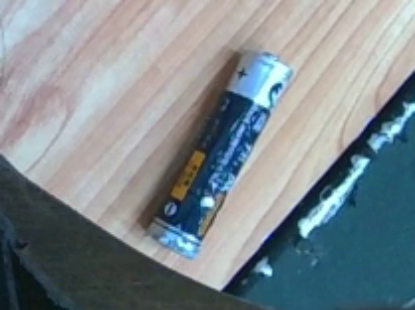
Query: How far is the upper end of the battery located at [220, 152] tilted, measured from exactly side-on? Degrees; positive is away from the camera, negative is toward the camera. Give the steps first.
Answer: Ends: upper [272, 55]; lower [169, 248]
Axis, lower to upper (right, down, forward): (0.46, -0.88, 0.10)
Result: 6
